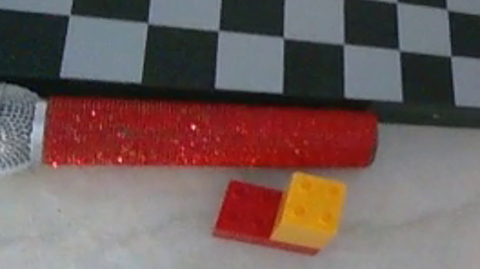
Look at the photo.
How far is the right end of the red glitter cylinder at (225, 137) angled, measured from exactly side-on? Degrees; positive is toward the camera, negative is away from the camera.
-6
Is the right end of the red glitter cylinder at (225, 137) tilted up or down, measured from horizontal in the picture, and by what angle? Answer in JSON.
{"direction": "down", "degrees": 2}
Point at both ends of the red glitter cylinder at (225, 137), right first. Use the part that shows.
(377, 142) and (44, 131)
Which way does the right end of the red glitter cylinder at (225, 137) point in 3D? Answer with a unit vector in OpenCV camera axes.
(0.99, 0.06, 0.12)
